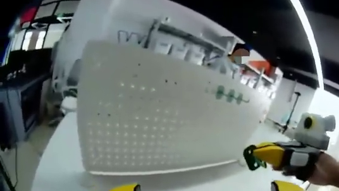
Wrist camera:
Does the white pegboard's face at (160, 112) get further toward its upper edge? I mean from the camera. No.
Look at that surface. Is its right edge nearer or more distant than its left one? More distant.
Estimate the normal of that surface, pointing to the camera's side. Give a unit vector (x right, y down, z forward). x=0.31, y=0.28, z=-0.91
